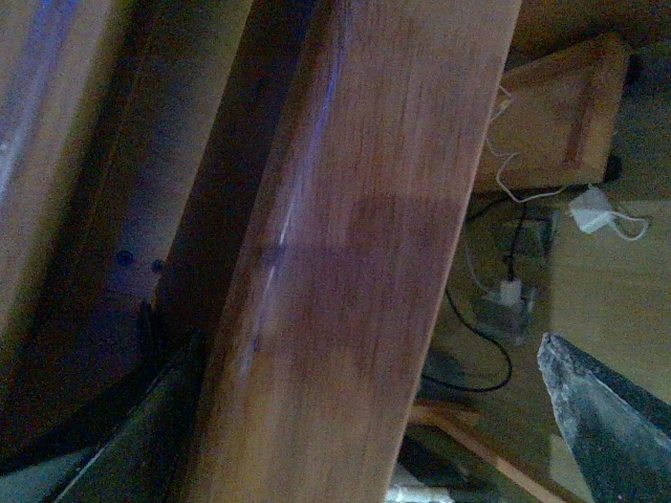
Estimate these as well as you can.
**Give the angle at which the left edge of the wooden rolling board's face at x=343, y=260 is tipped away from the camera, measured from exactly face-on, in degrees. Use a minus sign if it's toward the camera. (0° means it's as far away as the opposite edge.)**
-20

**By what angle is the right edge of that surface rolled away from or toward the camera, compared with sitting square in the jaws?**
18 deg away from the camera

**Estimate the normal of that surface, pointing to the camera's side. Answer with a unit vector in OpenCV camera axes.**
(0.33, 0.06, -0.94)

